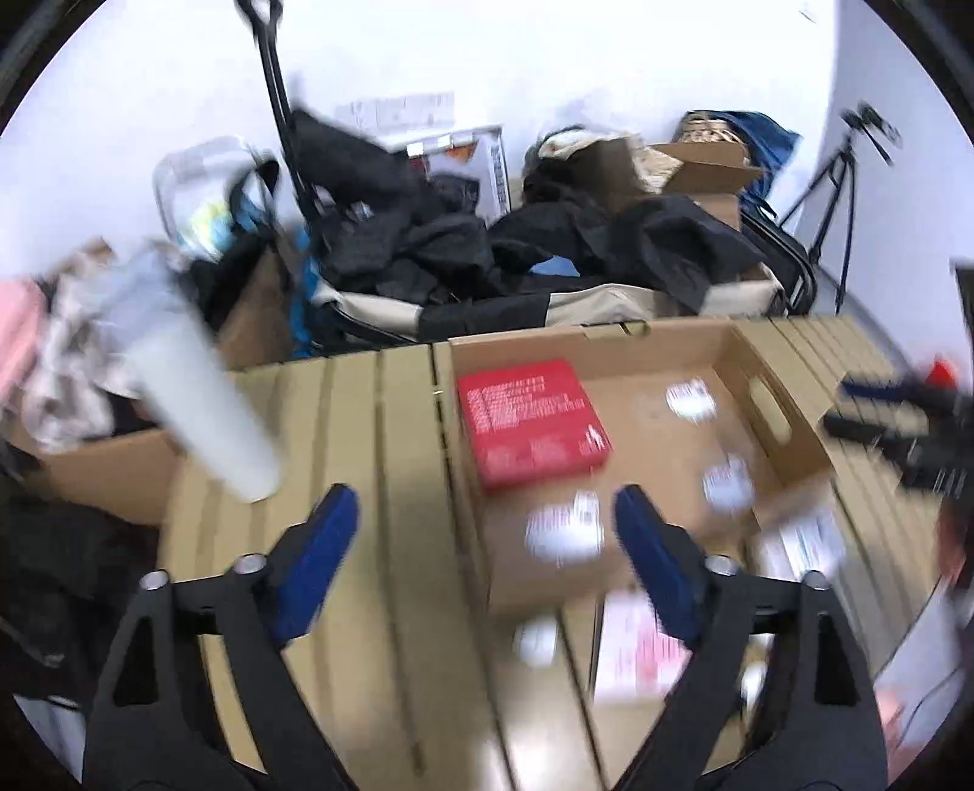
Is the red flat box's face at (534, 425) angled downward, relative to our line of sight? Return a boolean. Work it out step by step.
Normal (right, down, forward): (0.00, -0.63, -0.77)
Result: False
